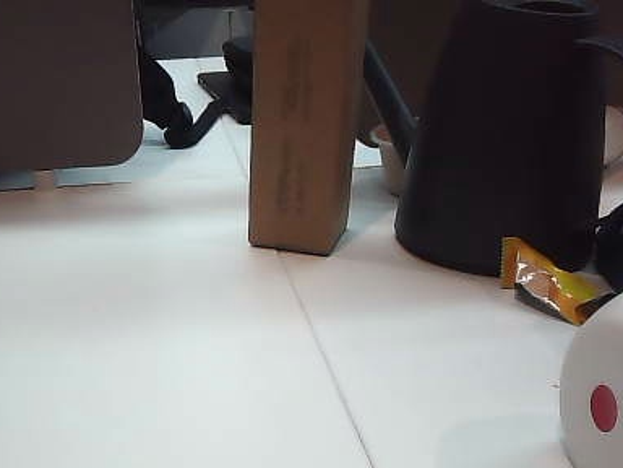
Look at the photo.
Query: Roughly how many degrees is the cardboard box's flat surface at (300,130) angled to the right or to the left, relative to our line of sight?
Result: Left by 17 degrees
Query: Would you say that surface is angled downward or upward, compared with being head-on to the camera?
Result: Down
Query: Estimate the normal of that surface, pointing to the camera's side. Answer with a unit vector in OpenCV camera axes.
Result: [-0.27, 0.29, -0.92]
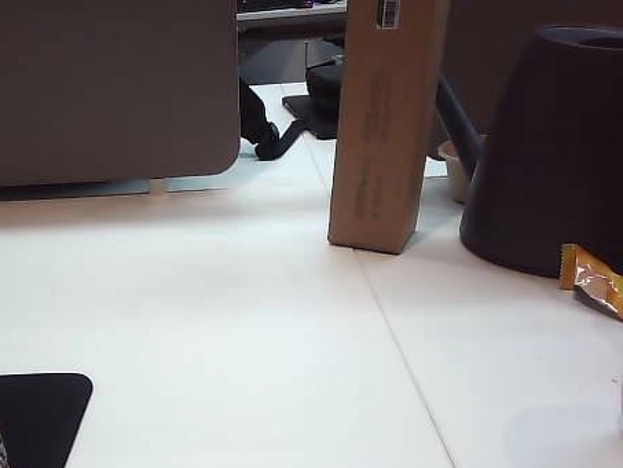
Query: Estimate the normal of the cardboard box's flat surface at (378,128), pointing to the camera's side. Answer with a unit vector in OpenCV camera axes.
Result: [-0.36, 0.29, -0.88]
